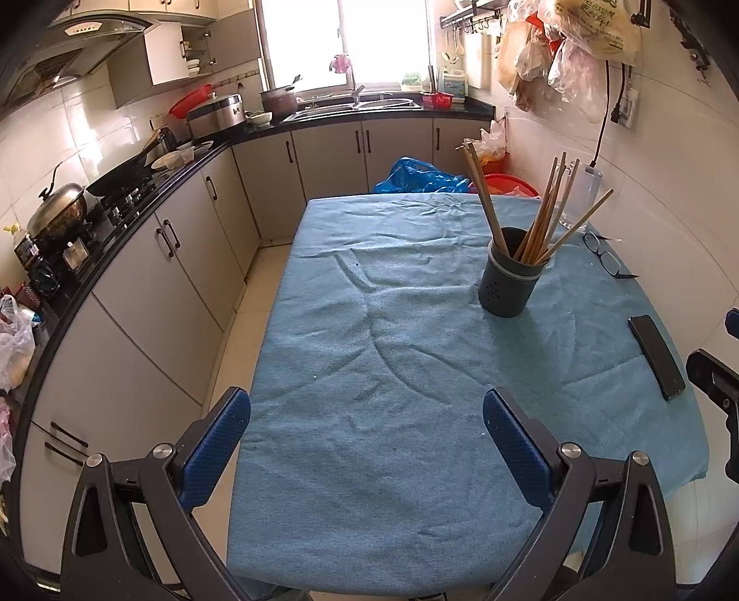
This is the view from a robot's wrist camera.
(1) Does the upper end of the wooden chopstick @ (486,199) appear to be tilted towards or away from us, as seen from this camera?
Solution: Towards us
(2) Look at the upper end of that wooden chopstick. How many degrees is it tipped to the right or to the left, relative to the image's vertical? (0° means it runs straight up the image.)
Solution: 18° to the left
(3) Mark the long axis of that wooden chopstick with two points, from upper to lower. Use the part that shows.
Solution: (465,142) and (503,258)
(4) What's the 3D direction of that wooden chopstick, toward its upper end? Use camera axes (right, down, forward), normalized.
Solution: [-0.45, -0.74, -0.49]
